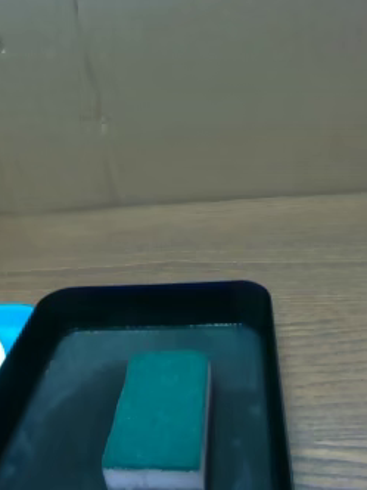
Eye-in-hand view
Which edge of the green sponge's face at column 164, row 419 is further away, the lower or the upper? The upper edge.
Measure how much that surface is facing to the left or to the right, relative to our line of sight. To the left by 11°.
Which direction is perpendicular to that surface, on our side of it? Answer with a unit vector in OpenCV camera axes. (-0.12, -0.87, -0.48)
